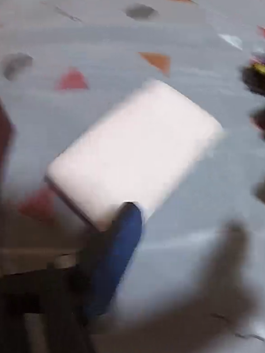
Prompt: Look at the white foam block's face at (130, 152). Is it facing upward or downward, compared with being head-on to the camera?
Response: upward

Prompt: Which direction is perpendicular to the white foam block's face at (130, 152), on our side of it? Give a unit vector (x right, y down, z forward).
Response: [0.01, -0.38, -0.92]

